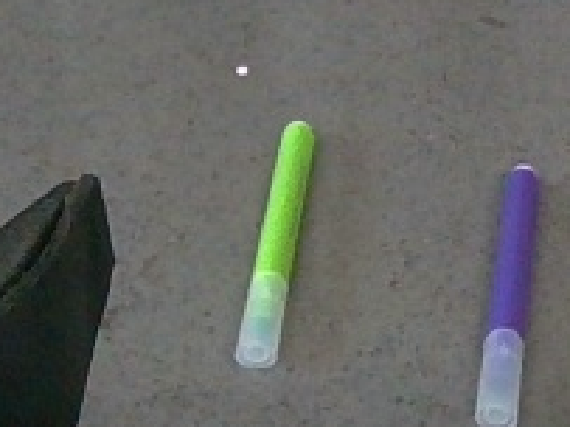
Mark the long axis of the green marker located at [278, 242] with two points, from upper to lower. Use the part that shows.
[301, 121] and [253, 368]

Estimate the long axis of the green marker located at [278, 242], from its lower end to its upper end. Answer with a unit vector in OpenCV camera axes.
(0.13, -0.73, 0.67)

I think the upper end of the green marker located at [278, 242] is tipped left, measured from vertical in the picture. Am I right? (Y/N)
N

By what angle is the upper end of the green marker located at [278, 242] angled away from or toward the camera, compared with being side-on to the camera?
away by 41°

